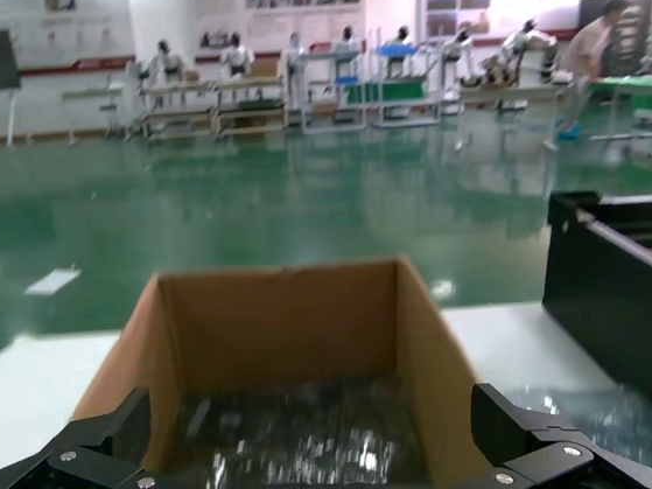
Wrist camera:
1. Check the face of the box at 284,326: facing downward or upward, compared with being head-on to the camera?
down
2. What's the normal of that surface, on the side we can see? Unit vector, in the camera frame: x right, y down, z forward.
[0.07, 0.38, -0.92]
